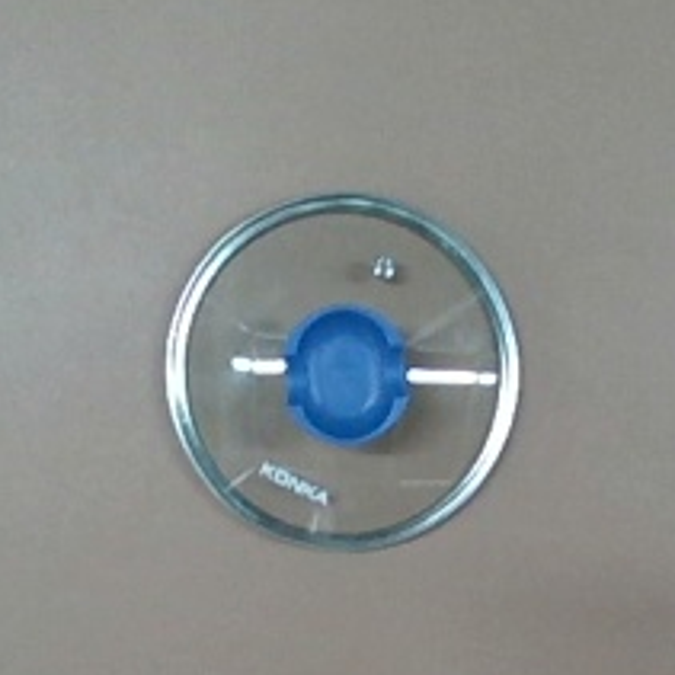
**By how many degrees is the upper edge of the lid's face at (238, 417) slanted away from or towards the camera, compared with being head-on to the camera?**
1 degree away from the camera.

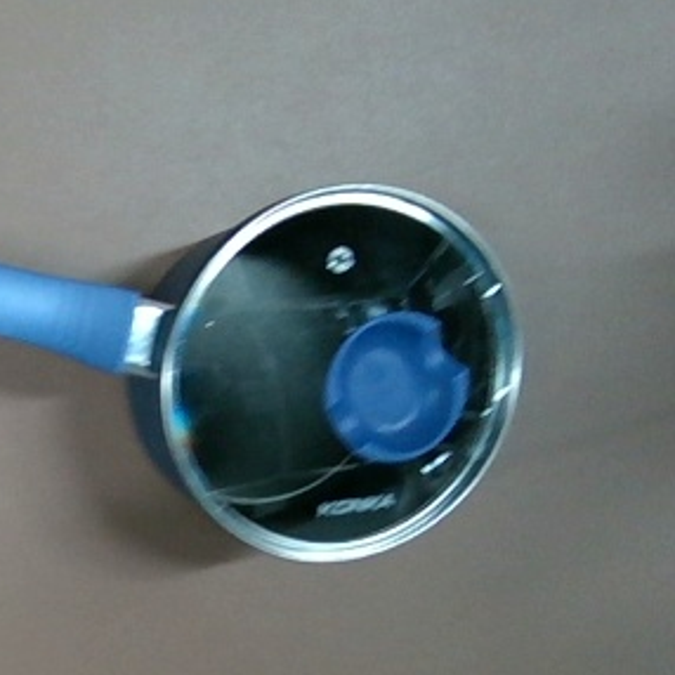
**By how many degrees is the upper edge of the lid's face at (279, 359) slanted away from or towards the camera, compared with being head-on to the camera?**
1 degree towards the camera.

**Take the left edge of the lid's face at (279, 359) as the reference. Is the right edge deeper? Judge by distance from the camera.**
Yes.

